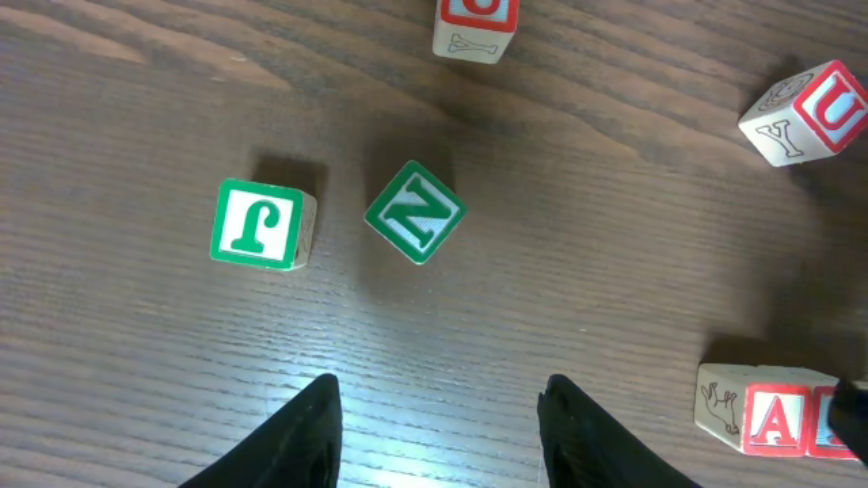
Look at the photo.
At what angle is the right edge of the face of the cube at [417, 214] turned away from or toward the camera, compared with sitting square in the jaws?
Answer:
away from the camera by 7°
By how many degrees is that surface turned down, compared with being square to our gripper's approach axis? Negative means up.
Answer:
-26
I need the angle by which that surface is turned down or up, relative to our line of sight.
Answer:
up by 3°
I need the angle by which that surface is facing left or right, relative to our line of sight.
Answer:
right by 4°
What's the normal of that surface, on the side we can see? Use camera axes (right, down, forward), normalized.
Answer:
(0.11, 0.01, -0.99)
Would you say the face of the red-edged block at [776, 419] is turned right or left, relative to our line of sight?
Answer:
right
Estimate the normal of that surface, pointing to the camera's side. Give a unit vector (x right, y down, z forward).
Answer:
(0.07, -0.01, -1.00)
